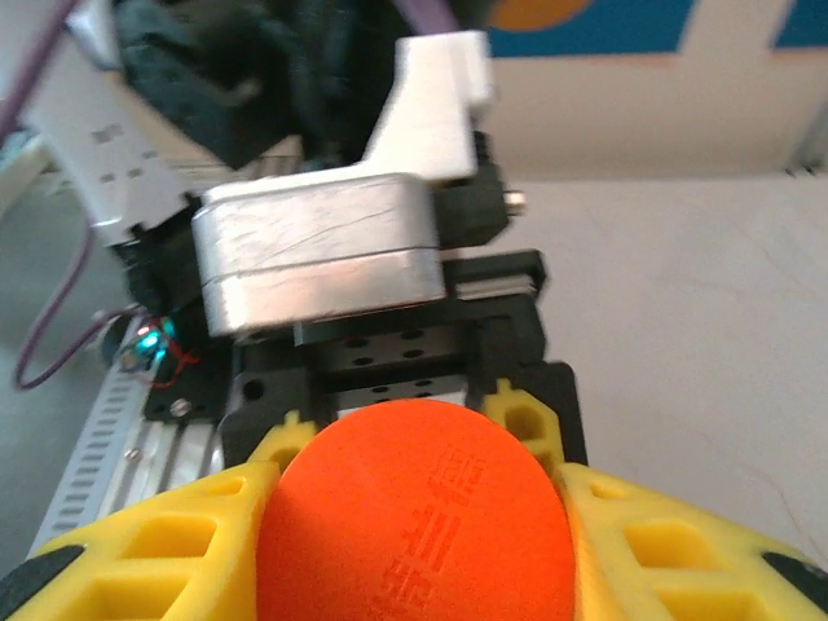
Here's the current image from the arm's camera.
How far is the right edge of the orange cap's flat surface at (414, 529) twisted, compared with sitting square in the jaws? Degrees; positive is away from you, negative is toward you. 2
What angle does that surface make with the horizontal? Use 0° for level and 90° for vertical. 11 degrees
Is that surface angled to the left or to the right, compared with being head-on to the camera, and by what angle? 2 degrees to the right
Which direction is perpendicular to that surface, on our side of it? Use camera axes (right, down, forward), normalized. x=0.03, y=-0.51, z=-0.86
